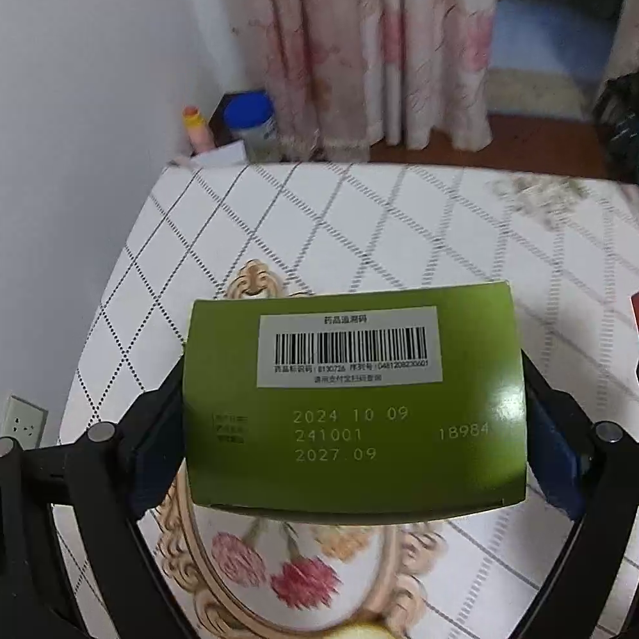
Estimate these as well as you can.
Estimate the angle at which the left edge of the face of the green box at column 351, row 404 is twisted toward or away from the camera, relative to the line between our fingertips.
Away by 5 degrees
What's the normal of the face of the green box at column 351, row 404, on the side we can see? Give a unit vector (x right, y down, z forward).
[-0.15, -0.23, -0.96]
